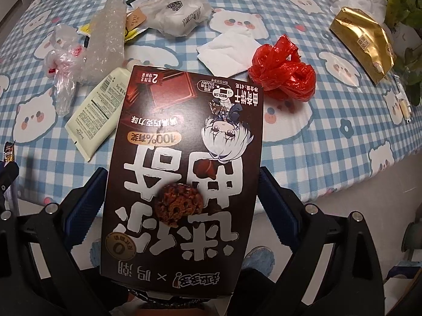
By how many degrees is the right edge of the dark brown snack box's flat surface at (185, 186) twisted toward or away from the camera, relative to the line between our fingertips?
0 deg.
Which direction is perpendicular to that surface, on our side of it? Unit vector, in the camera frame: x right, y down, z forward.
[0.15, -0.08, -0.99]
